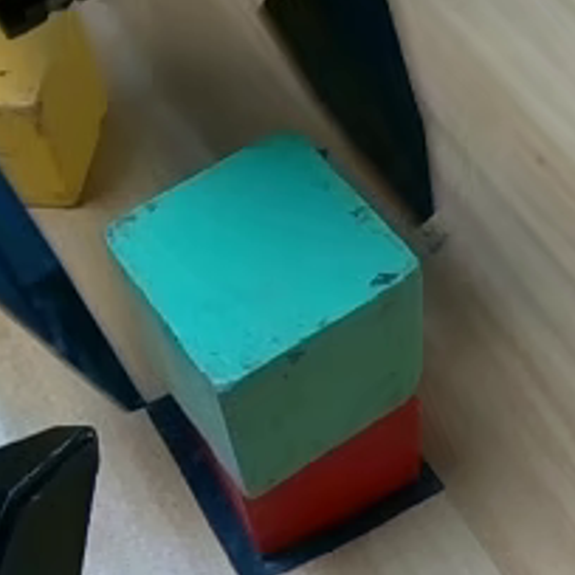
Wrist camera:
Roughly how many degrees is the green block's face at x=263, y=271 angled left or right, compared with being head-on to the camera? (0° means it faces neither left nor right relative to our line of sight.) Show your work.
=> Normal (right, down, forward): (-0.10, -0.60, -0.79)
Result: 9° left
